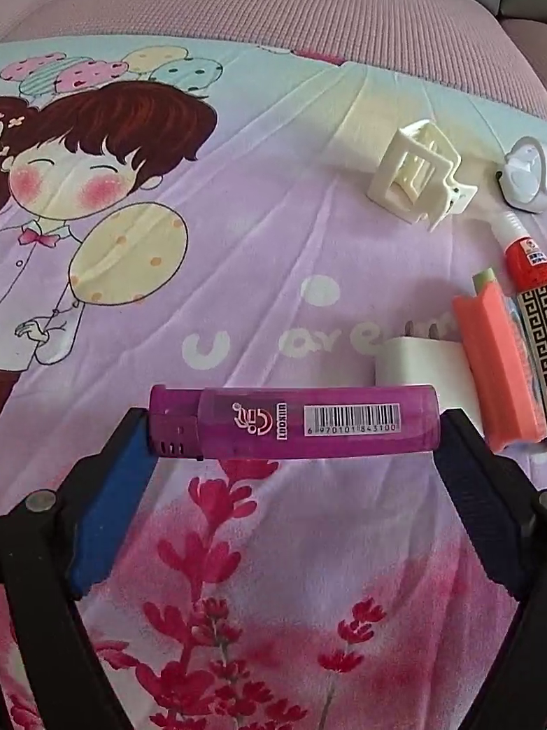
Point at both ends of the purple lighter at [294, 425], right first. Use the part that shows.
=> [439, 418] and [149, 423]
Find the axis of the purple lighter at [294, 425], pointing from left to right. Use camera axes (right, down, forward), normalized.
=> (1.00, -0.01, 0.00)
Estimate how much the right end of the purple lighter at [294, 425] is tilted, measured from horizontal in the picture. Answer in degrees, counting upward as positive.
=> 1
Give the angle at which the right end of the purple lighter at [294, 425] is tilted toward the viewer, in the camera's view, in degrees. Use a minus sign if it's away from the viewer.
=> -3
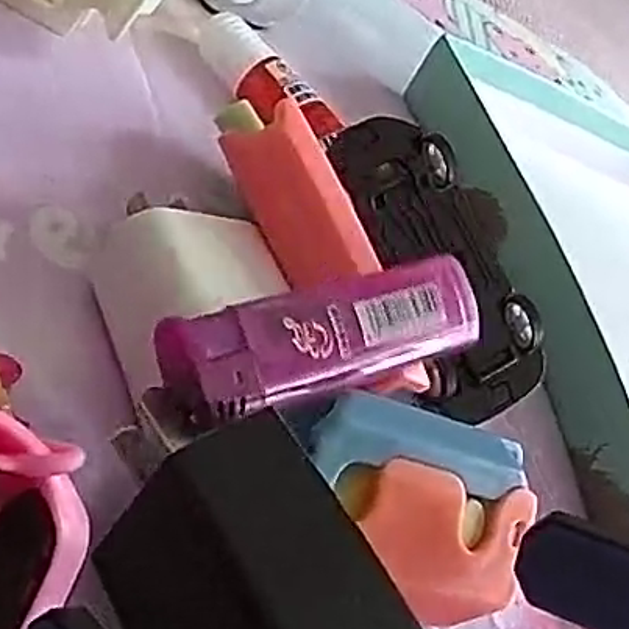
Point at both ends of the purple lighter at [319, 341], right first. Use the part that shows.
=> [474, 294] and [161, 384]
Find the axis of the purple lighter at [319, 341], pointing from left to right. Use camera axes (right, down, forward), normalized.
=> (0.74, -0.18, 0.65)
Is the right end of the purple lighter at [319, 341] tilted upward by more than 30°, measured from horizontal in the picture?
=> nope
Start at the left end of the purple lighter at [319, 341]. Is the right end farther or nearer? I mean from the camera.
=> farther
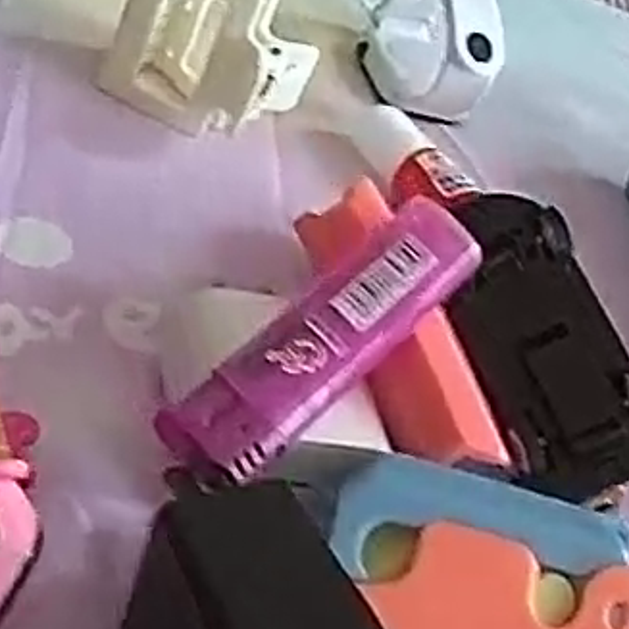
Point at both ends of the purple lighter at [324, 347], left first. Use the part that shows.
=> [184, 471] and [460, 220]
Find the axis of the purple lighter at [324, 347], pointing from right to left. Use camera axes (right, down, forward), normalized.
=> (-0.65, 0.56, -0.52)
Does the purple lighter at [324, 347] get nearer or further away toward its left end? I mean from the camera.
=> nearer
